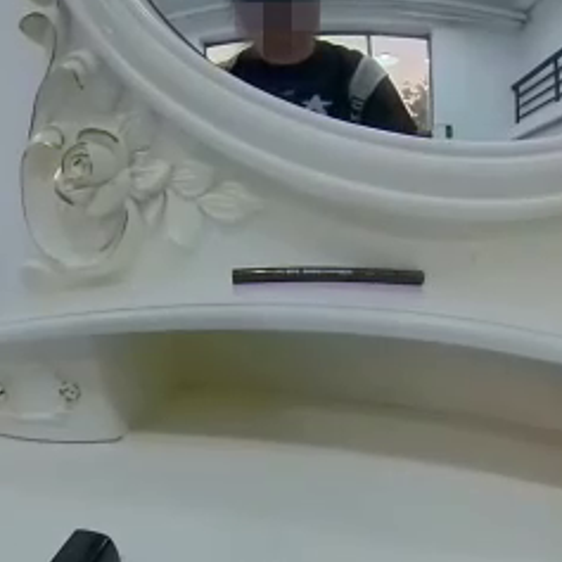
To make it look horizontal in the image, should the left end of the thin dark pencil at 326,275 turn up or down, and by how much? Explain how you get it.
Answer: Ends: left 233,276; right 423,281
Result: Turn it 1 degree down.
